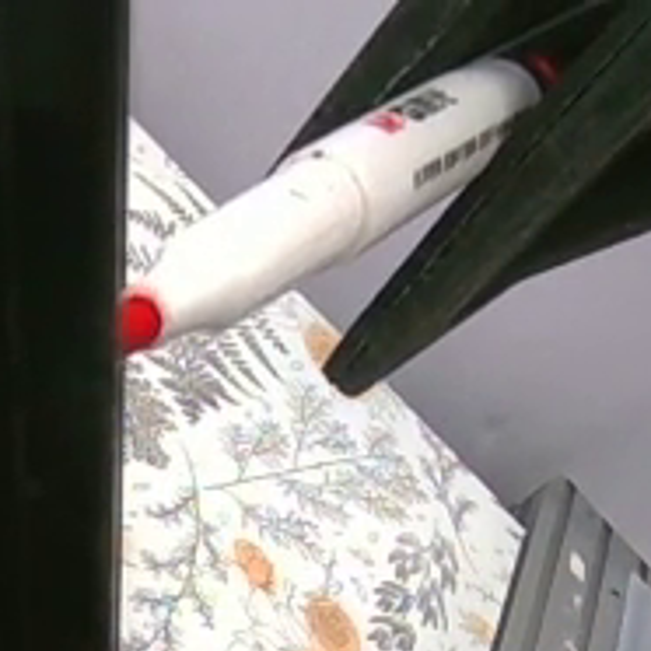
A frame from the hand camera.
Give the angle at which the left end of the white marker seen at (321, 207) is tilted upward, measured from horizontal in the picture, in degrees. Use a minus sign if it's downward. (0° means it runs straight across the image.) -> -32
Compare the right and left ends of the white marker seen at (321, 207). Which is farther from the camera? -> the right end
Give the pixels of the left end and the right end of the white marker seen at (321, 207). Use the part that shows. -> (116, 334) and (550, 67)
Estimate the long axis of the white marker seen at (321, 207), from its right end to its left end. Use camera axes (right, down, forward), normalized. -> x=-0.45, y=0.31, z=-0.84
